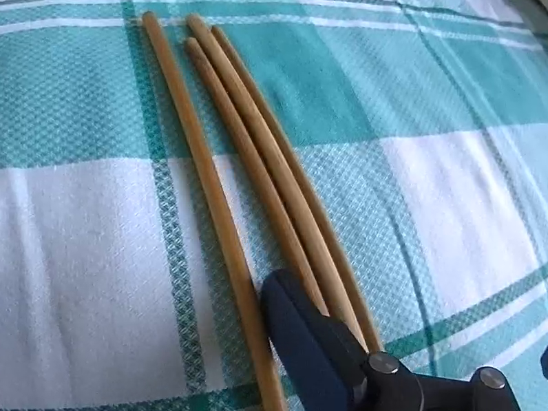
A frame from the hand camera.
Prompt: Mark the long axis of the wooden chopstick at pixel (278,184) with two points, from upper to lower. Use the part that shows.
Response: (185,19) and (353,356)

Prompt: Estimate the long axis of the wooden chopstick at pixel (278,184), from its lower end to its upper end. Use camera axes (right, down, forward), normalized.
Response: (-0.42, -0.84, 0.34)

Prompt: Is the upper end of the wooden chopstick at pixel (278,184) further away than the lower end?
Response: Yes.

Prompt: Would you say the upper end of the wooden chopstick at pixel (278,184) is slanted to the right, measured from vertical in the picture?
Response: No.

